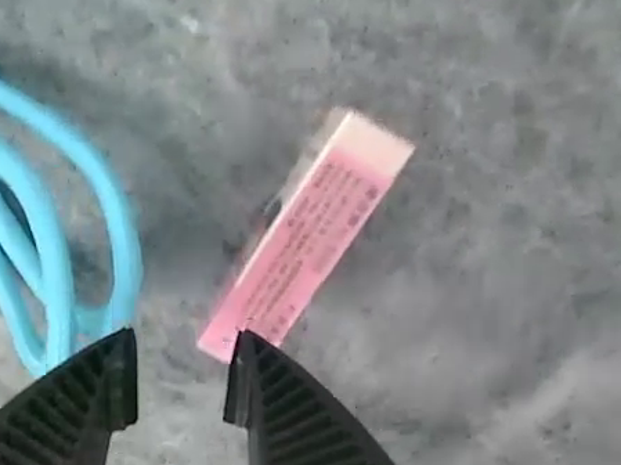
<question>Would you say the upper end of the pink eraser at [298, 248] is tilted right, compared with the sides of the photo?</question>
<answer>Yes</answer>
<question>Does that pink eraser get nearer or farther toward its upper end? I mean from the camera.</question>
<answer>Nearer</answer>
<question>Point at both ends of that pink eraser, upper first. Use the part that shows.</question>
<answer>[379, 125] and [222, 364]</answer>
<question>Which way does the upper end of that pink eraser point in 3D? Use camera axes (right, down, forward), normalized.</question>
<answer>[0.54, -0.83, -0.13]</answer>
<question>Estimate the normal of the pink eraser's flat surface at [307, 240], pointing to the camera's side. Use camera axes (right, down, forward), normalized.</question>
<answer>[0.17, 0.28, -0.94]</answer>
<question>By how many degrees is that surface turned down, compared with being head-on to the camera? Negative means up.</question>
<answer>17</answer>
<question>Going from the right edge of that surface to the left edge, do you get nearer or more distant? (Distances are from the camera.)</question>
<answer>Nearer</answer>
